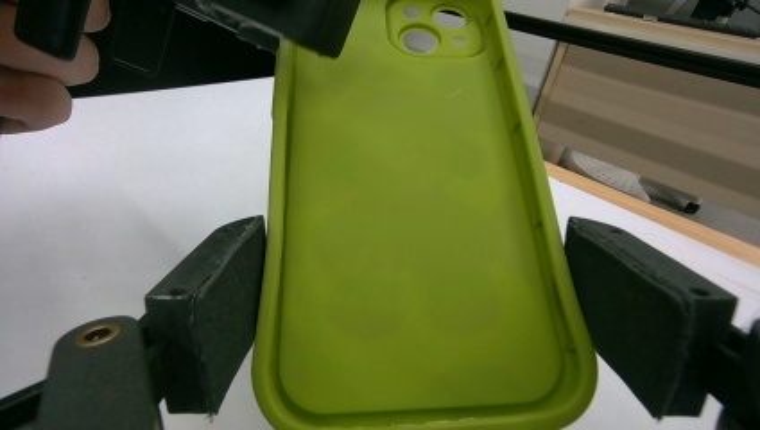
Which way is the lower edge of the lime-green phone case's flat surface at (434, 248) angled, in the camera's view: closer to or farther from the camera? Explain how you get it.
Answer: Normal (right, down, forward): x=0.06, y=-0.39, z=-0.92
Result: Closer to the camera
